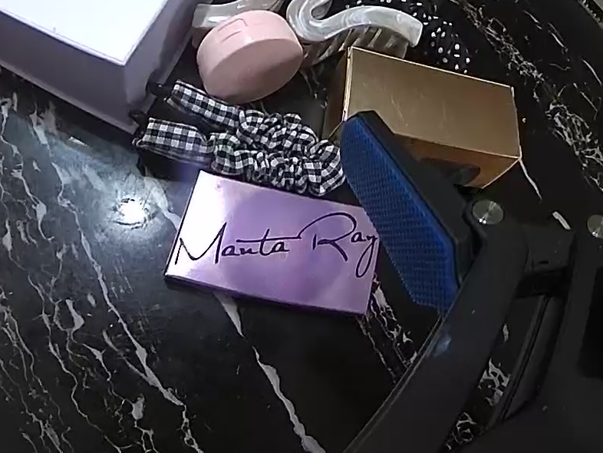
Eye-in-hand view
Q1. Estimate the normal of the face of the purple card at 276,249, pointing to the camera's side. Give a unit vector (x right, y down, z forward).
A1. [0.26, -0.15, -0.95]

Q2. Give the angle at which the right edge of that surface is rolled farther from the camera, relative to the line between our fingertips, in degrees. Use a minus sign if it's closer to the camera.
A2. -4

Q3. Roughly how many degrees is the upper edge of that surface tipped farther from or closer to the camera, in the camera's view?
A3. Farther from the camera by 6 degrees.

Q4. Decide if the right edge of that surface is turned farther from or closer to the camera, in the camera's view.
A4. Farther from the camera.

